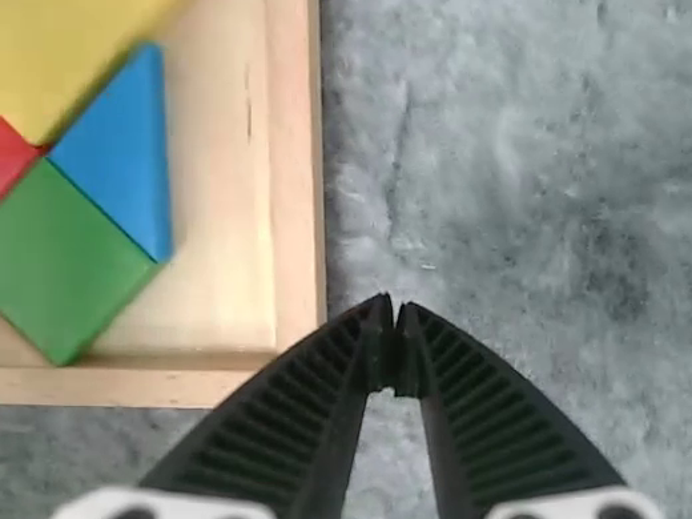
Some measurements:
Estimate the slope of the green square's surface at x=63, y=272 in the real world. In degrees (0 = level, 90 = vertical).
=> 0 degrees
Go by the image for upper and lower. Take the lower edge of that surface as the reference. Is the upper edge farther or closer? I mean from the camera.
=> Closer
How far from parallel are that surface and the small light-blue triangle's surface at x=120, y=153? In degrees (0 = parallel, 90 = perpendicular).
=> 1 degree
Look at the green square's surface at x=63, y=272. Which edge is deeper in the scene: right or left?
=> The left edge
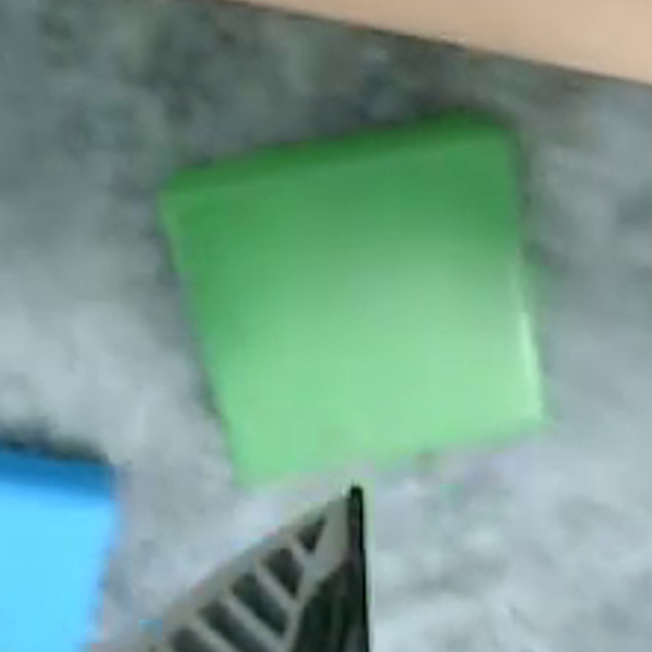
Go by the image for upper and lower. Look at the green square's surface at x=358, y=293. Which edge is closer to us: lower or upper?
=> The upper edge
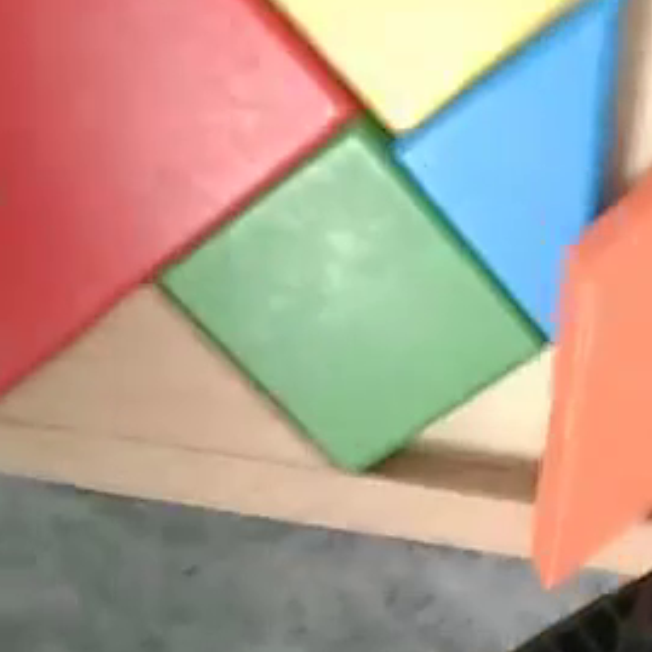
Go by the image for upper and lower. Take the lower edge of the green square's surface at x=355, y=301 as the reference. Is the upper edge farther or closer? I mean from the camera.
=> Closer
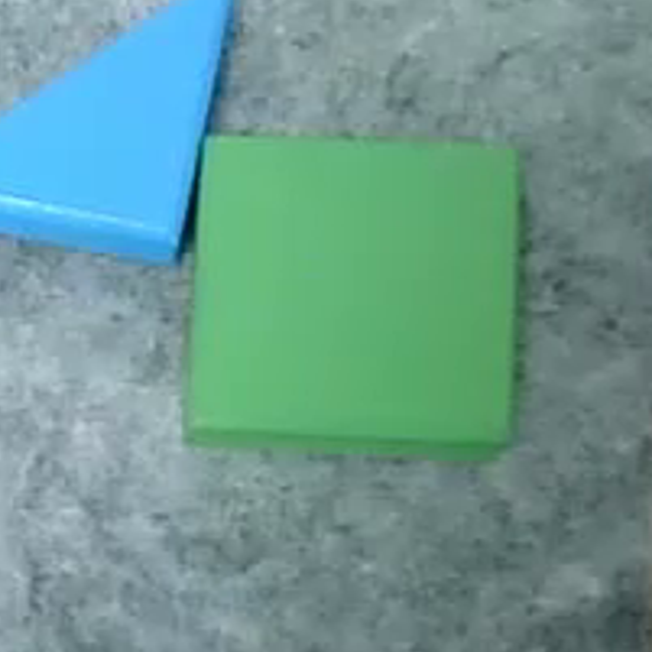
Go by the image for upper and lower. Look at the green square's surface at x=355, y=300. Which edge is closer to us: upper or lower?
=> The lower edge
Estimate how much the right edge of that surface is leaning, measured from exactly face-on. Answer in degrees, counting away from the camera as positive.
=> 10
